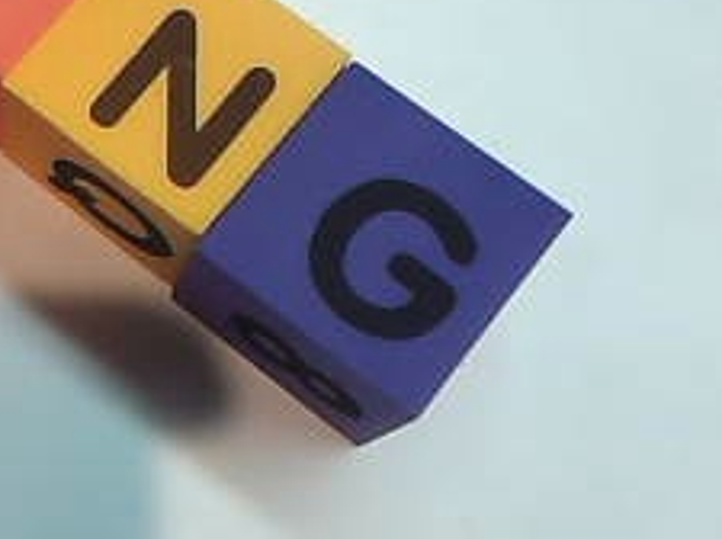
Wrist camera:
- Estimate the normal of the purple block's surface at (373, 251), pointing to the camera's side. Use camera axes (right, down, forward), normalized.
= (0.21, -0.22, -0.95)
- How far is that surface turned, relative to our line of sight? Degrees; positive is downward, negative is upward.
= -14
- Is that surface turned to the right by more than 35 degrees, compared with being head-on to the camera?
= No.
